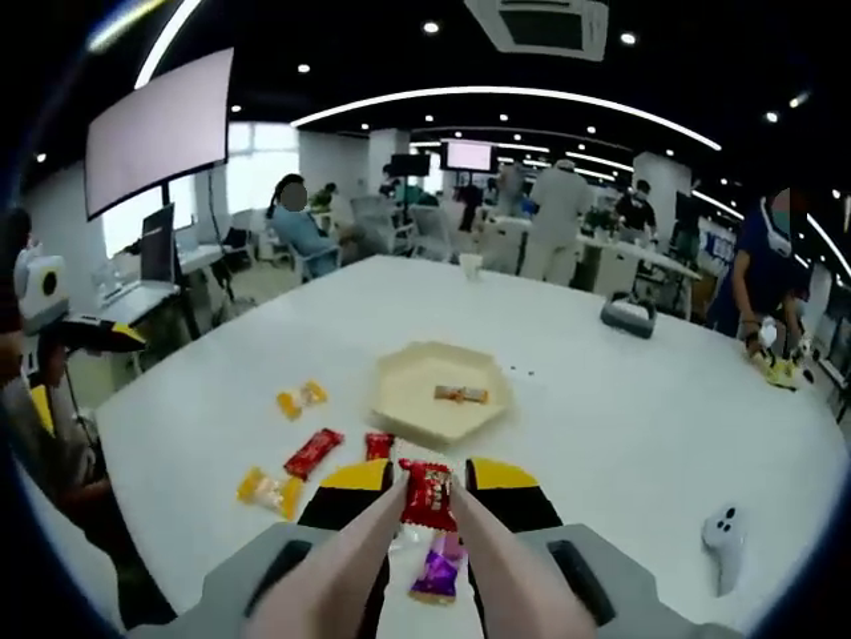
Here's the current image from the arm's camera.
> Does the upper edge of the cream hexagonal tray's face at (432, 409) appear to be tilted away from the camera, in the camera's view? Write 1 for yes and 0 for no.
1
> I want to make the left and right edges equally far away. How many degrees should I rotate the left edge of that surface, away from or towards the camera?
Turn it away from the camera by 3 degrees.
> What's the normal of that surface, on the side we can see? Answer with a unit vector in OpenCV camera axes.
x=0.02, y=-0.89, z=-0.45
